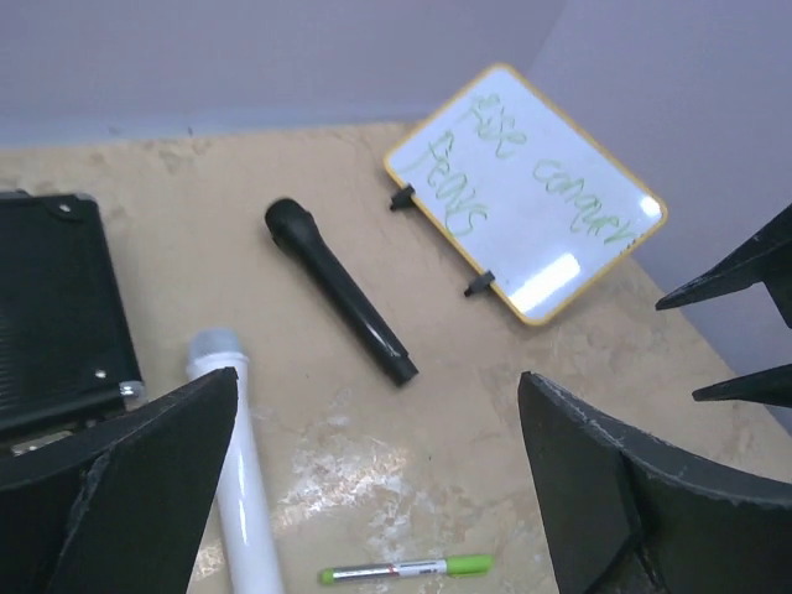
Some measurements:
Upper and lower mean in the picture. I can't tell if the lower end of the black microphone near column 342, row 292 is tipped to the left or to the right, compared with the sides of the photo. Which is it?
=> Right
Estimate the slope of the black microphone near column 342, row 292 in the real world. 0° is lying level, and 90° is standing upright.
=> 4 deg
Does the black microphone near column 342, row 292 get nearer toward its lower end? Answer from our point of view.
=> Yes
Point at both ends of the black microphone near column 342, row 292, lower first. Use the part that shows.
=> column 409, row 379 and column 273, row 202
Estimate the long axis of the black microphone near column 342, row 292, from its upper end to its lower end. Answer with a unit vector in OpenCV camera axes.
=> x=0.61, y=0.76, z=-0.23
